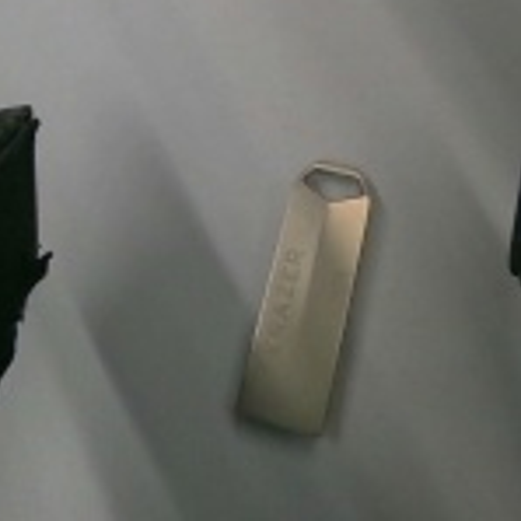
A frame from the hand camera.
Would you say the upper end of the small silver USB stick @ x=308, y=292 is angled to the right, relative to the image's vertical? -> yep
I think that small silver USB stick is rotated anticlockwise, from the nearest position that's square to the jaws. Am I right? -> nope
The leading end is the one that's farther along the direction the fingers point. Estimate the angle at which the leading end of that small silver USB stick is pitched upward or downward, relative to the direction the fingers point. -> up by 51°
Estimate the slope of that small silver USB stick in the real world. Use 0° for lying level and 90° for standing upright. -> 1°
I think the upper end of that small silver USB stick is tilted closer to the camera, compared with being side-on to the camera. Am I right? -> nope
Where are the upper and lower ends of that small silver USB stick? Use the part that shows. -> x=341, y=166 and x=271, y=427
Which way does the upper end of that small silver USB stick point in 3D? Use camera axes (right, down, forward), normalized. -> x=0.29, y=-0.94, z=0.17
